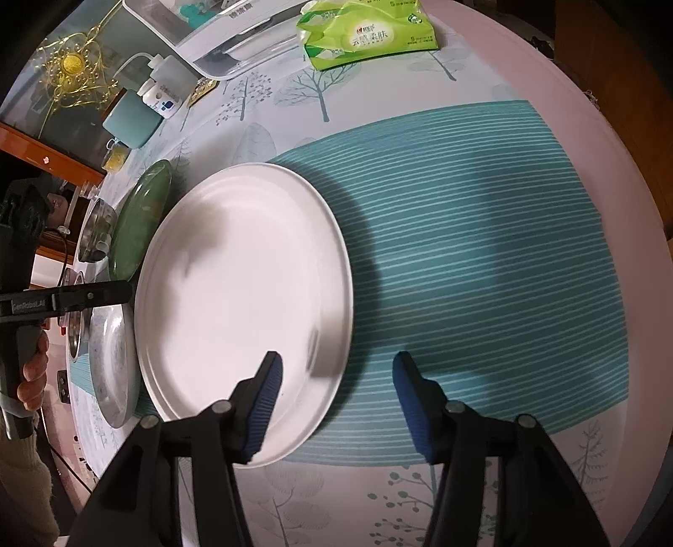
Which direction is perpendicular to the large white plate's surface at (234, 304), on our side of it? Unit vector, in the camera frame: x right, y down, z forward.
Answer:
(-0.35, -0.21, -0.91)
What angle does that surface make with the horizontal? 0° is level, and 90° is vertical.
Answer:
1°
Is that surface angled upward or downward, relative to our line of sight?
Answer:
upward
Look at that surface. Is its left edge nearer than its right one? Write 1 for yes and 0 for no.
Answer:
0
